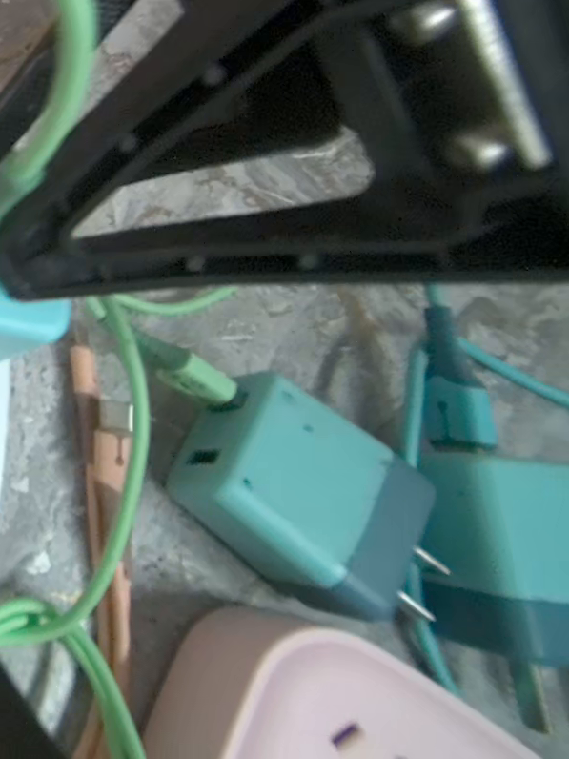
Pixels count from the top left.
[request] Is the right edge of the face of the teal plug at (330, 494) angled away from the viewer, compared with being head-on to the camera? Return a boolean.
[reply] True
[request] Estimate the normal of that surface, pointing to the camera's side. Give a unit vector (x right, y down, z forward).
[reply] x=0.61, y=-0.19, z=-0.77
